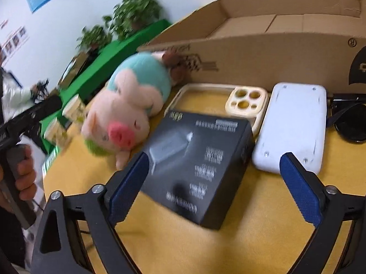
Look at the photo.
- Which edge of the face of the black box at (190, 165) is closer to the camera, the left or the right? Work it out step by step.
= Normal (right, down, forward): [-0.46, -0.54, -0.71]
Result: right
